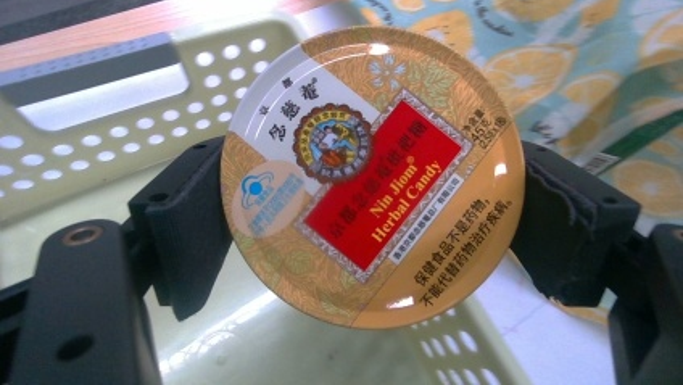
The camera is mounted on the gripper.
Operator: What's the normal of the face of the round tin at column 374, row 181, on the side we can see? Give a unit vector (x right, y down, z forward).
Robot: x=0.01, y=-0.02, z=-1.00
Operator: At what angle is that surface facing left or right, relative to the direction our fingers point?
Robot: 1° right
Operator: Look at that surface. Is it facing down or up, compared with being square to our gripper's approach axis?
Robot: up
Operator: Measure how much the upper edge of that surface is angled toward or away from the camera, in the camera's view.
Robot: 3° away
